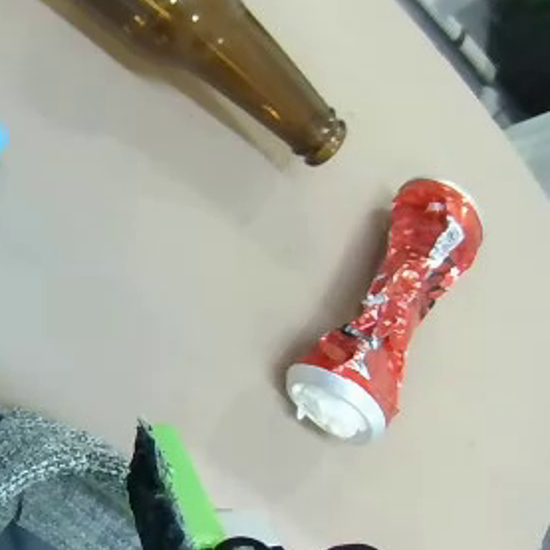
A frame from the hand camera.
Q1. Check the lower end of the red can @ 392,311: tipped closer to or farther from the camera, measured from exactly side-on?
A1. closer to the camera

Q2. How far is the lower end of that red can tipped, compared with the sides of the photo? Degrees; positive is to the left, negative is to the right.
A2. 27

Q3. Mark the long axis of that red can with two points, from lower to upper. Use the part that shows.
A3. 322,435 and 452,183

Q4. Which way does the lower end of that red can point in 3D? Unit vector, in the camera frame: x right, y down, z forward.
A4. x=-0.49, y=0.73, z=-0.48

